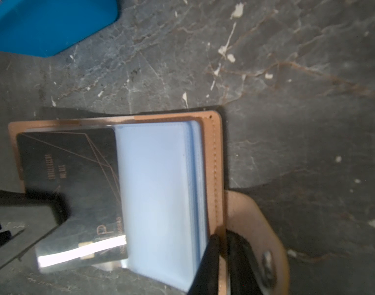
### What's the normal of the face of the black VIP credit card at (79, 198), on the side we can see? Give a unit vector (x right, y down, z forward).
x=-0.19, y=0.13, z=-0.97

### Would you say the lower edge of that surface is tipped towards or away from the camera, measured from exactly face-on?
away from the camera

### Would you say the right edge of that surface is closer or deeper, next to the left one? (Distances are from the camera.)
closer

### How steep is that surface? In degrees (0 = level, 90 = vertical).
20 degrees

